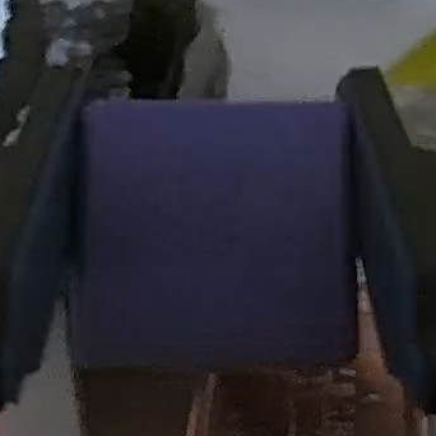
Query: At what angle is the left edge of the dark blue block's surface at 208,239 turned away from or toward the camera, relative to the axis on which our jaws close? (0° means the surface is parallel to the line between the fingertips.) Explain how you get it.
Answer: Normal (right, down, forward): (-0.05, -0.10, -0.99)
Line between the fingertips: (1.00, 0.00, 0.02)
Result: 4° away from the camera
